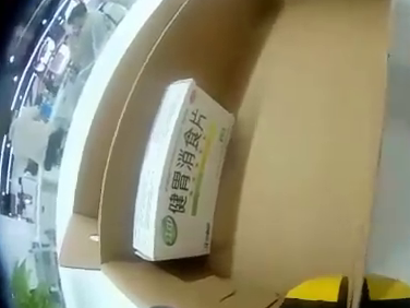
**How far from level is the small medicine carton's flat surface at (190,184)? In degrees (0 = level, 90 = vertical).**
88°.

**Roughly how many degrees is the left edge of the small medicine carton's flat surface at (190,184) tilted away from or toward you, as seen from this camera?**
Toward by 44°.

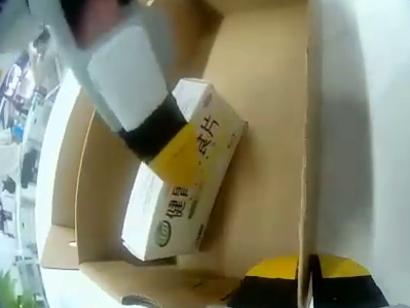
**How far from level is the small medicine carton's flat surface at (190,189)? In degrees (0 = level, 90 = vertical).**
88°.

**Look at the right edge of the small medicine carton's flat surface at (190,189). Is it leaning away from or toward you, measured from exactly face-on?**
Away.

